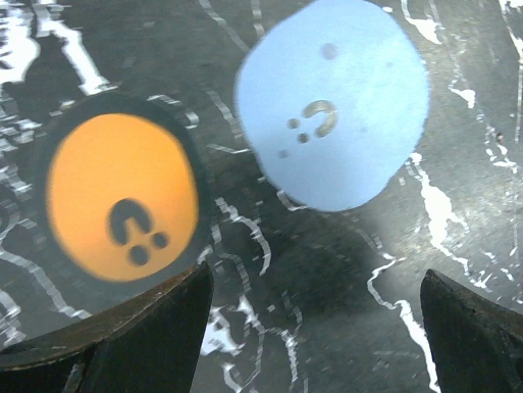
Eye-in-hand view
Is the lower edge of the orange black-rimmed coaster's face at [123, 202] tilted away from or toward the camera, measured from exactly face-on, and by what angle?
Away from the camera by 7 degrees
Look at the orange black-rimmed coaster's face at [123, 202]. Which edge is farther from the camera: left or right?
The left edge
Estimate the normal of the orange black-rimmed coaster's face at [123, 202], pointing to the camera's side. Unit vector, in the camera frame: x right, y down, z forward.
(-0.10, 0.10, -0.99)
